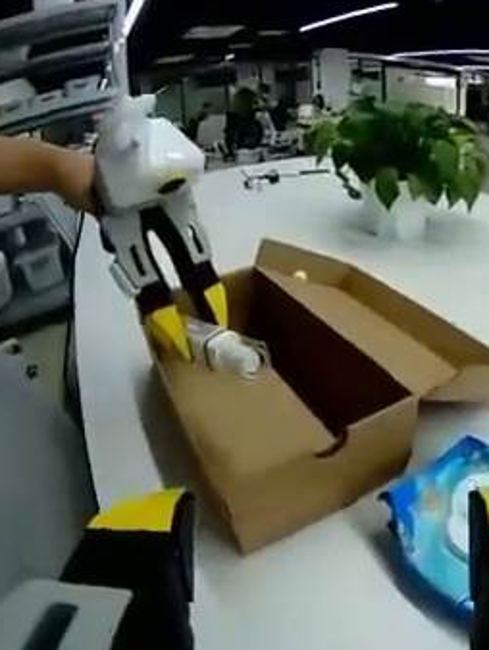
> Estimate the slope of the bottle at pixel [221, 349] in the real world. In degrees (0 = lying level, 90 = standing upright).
4 deg.
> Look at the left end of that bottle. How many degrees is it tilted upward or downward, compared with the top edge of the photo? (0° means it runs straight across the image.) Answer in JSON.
{"direction": "up", "degrees": 29}
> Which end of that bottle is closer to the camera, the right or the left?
Right.
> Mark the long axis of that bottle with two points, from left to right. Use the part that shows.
[181, 326] and [261, 370]
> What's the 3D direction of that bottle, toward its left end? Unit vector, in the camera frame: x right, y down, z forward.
[-0.70, -0.33, 0.63]
